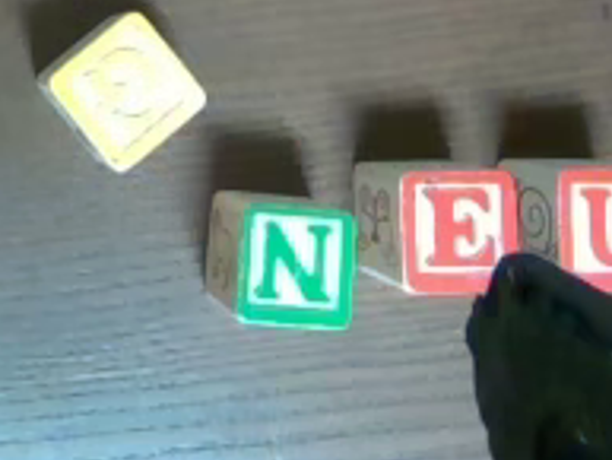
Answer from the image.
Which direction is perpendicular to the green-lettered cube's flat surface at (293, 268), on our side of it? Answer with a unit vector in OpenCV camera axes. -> [0.34, 0.14, -0.93]
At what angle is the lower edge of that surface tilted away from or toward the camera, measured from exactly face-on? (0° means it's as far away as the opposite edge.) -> 10° away.
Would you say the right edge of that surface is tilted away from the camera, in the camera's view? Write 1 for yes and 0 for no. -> 1
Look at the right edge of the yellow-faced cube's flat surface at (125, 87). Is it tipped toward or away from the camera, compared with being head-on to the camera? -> Away.
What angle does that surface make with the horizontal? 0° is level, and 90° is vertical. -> 0°.
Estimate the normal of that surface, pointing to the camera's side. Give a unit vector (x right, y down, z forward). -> [0.35, 0.14, -0.93]
